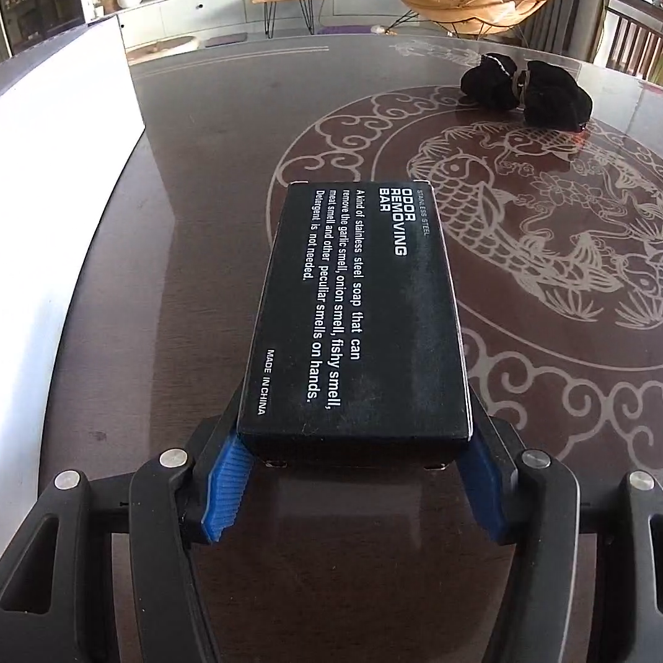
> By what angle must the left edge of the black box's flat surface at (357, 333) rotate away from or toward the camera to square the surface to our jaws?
turn it 4° toward the camera
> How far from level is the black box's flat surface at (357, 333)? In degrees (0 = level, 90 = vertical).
4°
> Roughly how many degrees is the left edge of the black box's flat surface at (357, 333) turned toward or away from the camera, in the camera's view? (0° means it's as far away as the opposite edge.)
3° away
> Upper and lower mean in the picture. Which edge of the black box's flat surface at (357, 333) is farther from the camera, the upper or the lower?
upper
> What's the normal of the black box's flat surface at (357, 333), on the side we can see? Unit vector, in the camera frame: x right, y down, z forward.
(-0.10, -0.53, -0.84)
